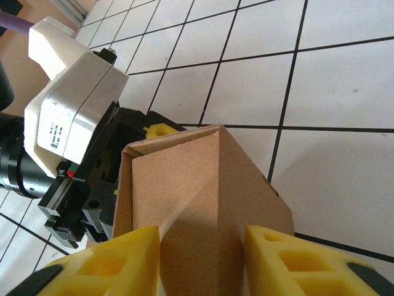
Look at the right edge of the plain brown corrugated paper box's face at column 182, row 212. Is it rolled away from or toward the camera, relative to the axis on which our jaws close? Toward
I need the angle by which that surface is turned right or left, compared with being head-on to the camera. Left by 37°
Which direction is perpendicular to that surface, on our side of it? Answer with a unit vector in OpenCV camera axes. x=-0.56, y=-0.30, z=-0.77
